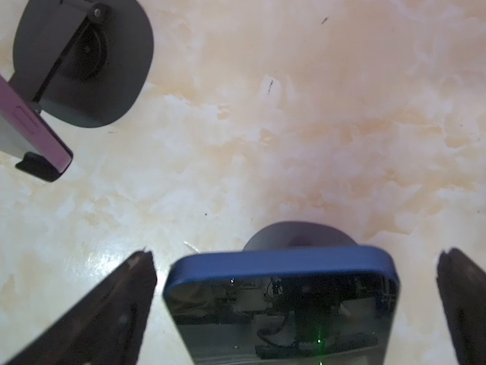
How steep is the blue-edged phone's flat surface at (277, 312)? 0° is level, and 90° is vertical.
27°.
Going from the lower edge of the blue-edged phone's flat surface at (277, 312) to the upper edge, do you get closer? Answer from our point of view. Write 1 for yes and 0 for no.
1
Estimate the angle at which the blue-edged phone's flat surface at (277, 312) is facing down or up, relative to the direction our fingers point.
2° down.
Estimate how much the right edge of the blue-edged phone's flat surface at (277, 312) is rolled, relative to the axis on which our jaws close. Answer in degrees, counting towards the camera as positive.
0
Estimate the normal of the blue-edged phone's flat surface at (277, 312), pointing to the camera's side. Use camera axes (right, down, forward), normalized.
[-0.12, 0.69, -0.71]
